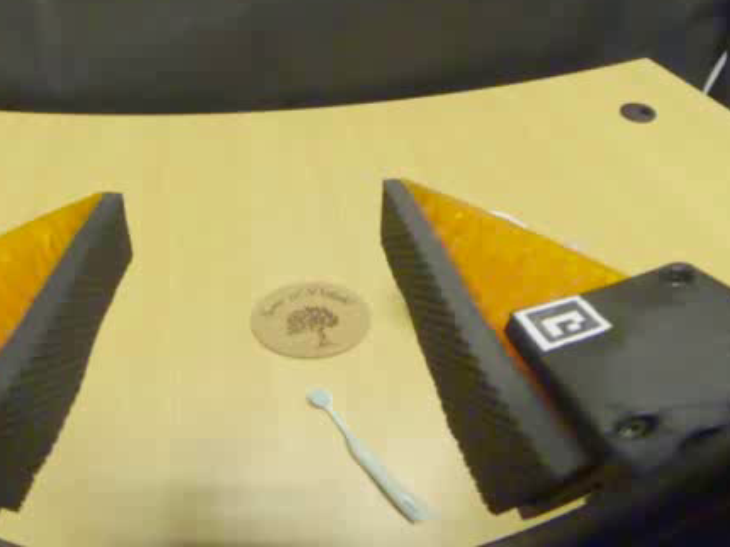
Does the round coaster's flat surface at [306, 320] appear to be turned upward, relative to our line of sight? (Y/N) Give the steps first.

Normal (right, down, forward): (0.12, -0.58, -0.81)
Result: Y

